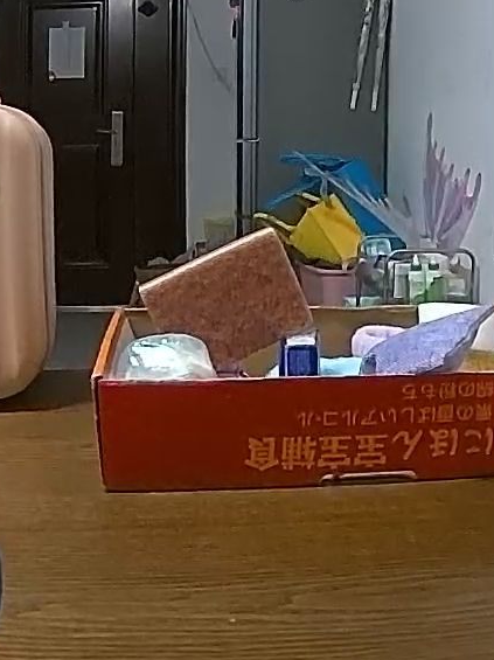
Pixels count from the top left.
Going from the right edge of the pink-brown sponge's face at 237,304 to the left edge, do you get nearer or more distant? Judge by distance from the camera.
nearer
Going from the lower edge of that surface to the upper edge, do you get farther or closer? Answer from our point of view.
closer
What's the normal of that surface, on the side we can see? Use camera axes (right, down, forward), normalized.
[0.17, 0.22, -0.96]
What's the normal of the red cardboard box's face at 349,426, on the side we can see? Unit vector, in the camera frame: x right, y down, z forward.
[0.08, 0.26, -0.96]
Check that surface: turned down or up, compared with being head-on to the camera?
down
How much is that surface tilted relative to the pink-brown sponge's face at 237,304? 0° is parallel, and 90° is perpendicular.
5°
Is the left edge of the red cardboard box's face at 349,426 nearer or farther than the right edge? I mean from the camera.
nearer
